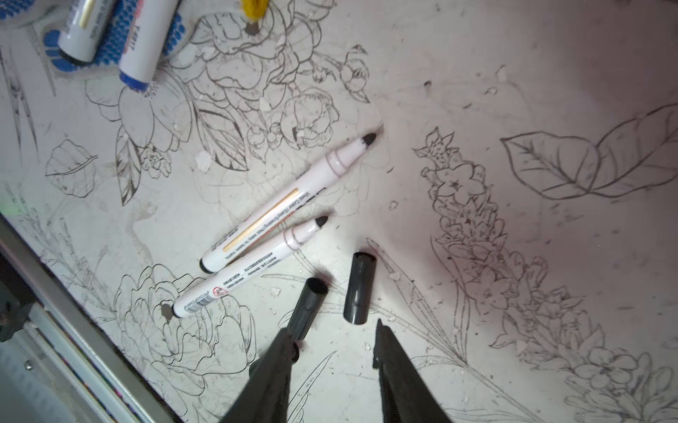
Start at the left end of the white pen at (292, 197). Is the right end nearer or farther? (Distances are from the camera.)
nearer

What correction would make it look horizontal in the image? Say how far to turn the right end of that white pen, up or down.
turn it 38° down

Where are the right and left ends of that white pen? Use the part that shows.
(374, 132) and (201, 268)

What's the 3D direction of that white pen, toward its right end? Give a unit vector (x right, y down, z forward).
(0.80, -0.53, -0.27)

